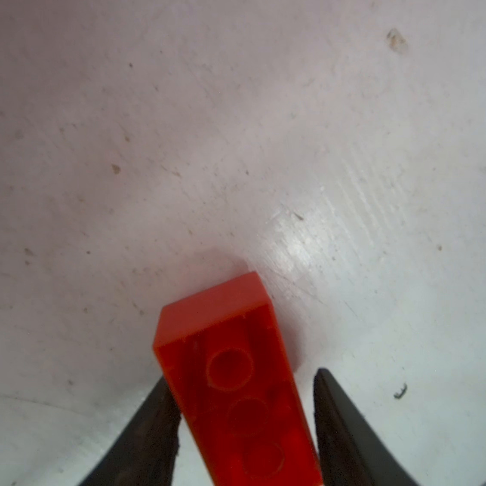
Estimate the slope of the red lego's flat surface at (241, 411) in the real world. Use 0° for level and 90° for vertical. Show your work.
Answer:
Normal (right, down, forward): [0.17, 0.20, -0.96]
Up: [0.16, 0.27, -0.95]
Result: 4°
